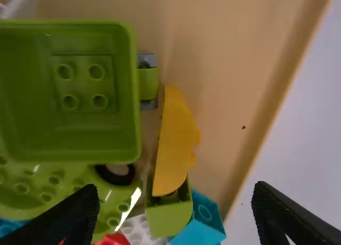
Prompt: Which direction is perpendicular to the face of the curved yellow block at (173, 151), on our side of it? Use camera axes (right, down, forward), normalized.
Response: x=0.05, y=0.38, z=-0.92

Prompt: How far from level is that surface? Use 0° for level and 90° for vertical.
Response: 2°

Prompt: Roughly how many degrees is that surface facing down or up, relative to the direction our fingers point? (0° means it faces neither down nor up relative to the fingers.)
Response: Up by 4°

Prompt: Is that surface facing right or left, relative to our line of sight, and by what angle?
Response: Right by 4°

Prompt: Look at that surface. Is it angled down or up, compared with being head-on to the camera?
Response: Down

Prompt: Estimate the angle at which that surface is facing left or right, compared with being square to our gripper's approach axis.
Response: Right by 4°

